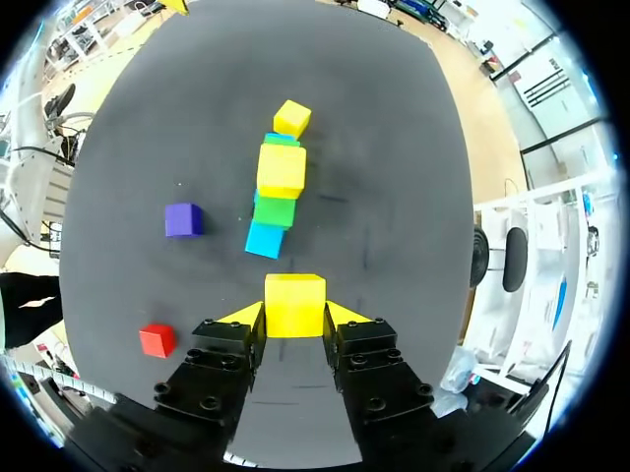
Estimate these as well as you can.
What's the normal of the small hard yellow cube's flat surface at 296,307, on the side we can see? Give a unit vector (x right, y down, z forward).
[0.17, -0.22, -0.96]
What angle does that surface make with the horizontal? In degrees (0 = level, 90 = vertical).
10 deg.
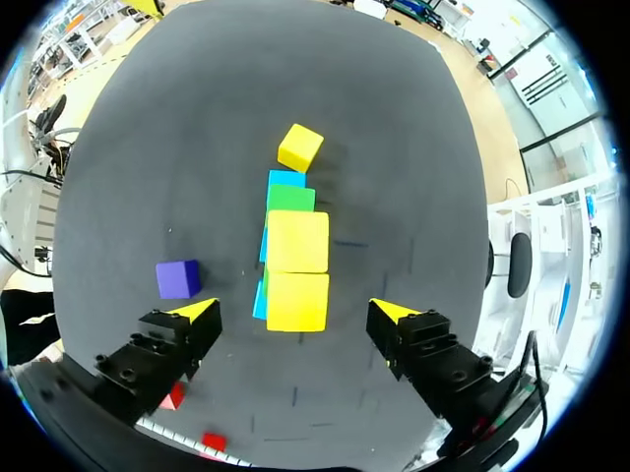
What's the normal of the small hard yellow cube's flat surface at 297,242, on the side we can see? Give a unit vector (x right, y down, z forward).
[0.19, -0.08, -0.98]
